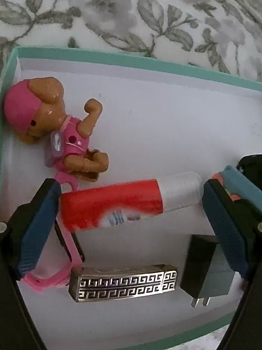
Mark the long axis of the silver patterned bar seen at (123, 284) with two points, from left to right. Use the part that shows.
(68, 286) and (178, 275)
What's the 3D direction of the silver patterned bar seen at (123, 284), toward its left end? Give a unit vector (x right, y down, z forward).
[-0.83, -0.16, -0.53]
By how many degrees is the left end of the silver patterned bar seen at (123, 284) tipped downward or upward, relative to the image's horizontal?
Down by 6°.
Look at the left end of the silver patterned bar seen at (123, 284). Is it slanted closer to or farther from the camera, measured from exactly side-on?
Closer.
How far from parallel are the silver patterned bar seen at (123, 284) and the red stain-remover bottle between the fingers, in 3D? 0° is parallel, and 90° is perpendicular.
29°.
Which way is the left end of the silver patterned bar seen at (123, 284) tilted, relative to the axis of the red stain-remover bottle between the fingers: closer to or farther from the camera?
Closer.
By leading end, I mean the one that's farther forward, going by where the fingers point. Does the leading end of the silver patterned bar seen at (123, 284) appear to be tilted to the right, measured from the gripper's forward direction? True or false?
True.
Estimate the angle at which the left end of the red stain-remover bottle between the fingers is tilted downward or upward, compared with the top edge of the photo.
Down by 13°.
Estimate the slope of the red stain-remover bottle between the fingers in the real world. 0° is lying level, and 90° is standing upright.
7°.
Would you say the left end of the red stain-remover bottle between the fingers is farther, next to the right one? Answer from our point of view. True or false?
False.
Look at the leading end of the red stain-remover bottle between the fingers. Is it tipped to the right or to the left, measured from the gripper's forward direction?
Right.
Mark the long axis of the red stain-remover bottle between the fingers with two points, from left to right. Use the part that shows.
(61, 216) and (203, 183)
